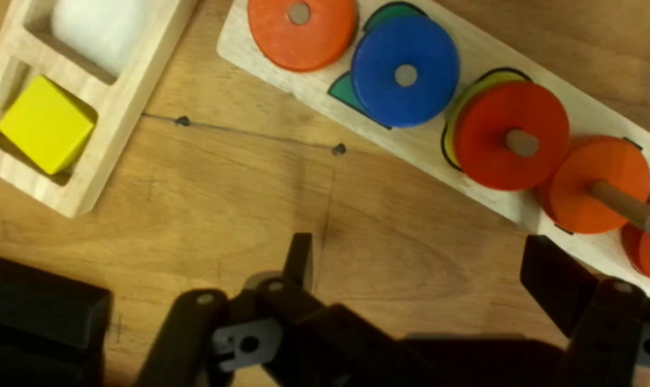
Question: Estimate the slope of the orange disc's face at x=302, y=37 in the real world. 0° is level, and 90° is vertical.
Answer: 6 degrees

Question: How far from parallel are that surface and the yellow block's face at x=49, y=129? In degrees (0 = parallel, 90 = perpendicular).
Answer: 9 degrees

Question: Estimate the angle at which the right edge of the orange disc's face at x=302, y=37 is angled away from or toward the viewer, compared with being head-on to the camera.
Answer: toward by 6 degrees

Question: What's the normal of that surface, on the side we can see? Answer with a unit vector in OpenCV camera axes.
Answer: (-0.06, 0.36, -0.93)

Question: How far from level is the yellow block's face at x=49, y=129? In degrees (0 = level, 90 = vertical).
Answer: 3 degrees

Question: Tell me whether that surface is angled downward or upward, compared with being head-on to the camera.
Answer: down

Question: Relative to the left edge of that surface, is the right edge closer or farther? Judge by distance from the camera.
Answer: closer

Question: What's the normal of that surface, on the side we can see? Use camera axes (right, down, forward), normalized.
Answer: (-0.15, 0.24, -0.96)

